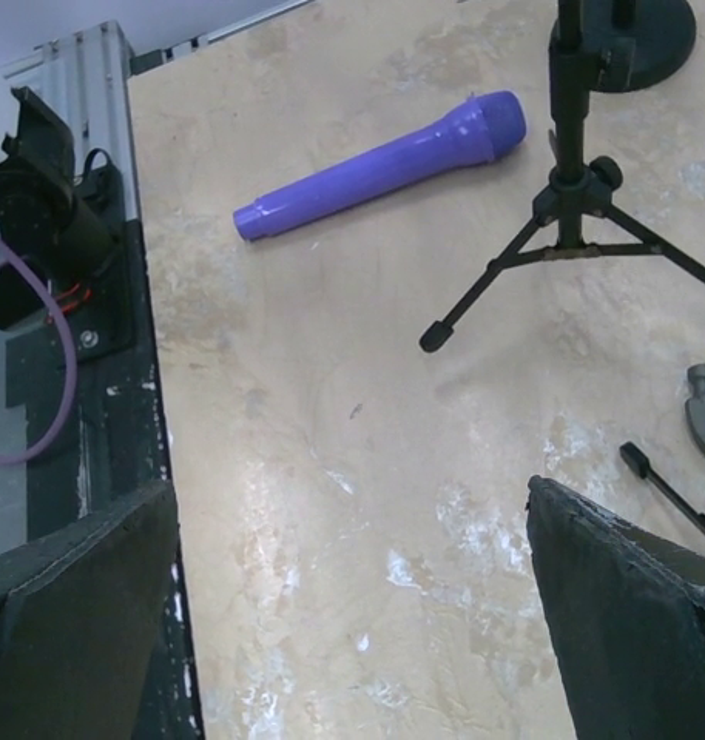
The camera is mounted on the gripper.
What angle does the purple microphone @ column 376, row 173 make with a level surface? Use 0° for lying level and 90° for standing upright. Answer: 5°
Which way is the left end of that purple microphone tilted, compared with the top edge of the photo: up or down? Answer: down
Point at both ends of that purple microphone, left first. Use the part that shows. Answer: column 238, row 230 and column 522, row 113
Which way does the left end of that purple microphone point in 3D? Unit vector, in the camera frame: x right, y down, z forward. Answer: x=-0.92, y=0.33, z=0.20
